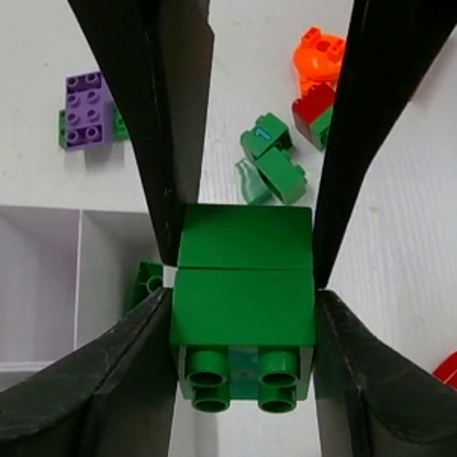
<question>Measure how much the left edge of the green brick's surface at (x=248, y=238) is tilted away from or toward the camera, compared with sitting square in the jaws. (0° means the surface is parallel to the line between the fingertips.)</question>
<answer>2 deg toward.</answer>
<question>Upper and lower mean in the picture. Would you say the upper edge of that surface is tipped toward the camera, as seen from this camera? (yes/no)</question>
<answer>No.</answer>
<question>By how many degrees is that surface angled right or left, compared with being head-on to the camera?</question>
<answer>0 deg.</answer>
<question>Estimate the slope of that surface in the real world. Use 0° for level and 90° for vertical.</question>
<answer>23 deg.</answer>
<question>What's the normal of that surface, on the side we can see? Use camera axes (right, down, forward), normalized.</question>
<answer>[-0.02, -0.62, -0.78]</answer>
